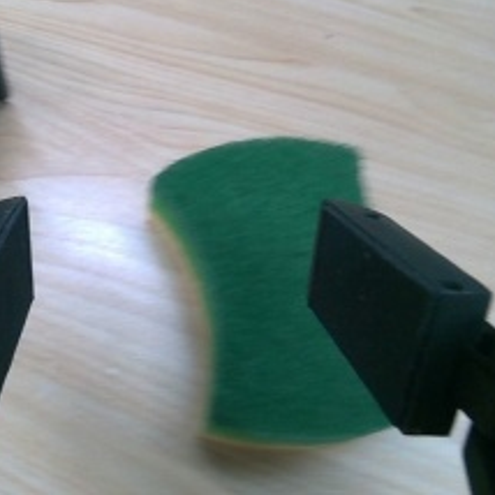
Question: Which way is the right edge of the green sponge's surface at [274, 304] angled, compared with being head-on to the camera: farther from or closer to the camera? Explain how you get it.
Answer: Normal (right, down, forward): (0.22, -0.42, -0.88)
Result: farther from the camera

